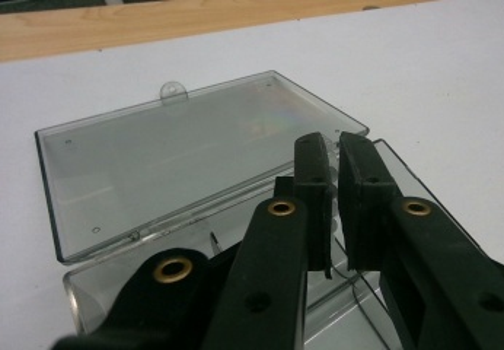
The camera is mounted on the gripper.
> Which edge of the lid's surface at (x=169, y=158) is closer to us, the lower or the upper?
lower
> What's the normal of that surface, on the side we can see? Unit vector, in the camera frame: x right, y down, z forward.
x=0.05, y=-0.60, z=-0.79
